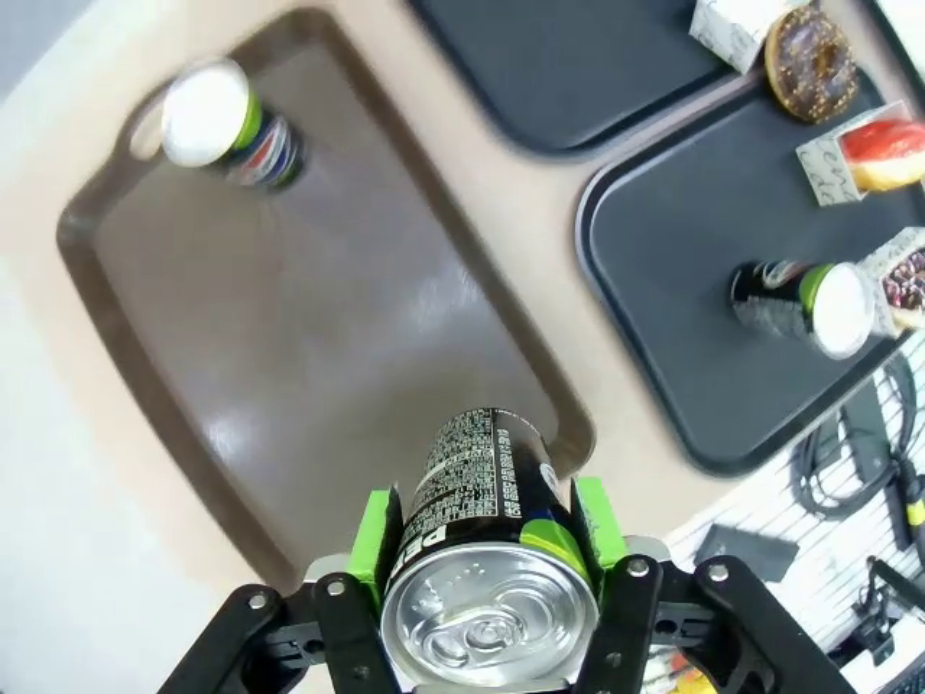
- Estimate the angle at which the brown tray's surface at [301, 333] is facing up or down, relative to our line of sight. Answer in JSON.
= {"direction": "down", "degrees": 8}
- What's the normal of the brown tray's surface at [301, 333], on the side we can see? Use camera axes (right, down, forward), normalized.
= (-0.01, 0.16, -0.99)
